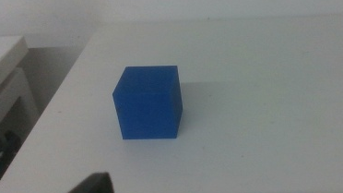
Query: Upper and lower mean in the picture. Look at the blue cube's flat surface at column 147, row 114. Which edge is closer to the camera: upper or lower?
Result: Upper.
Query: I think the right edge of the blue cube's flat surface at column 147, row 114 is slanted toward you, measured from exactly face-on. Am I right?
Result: Yes.
